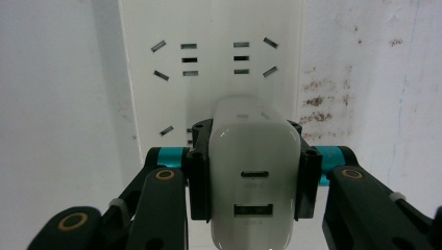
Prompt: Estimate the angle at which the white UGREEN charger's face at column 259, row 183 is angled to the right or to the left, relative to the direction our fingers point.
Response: 2° right

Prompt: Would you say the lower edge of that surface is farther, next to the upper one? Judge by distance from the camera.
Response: yes

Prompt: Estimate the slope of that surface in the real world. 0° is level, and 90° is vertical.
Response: 1°

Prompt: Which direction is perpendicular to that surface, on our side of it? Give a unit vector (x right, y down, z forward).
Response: x=0.04, y=0.27, z=-0.96

